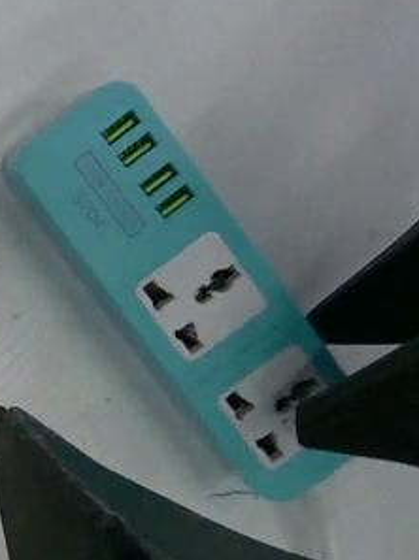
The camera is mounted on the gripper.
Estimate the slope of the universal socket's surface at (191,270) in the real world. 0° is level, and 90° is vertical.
9 deg
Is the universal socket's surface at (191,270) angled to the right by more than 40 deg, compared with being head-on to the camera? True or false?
false
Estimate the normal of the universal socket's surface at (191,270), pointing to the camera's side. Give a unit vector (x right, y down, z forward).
x=0.53, y=-0.07, z=-0.84
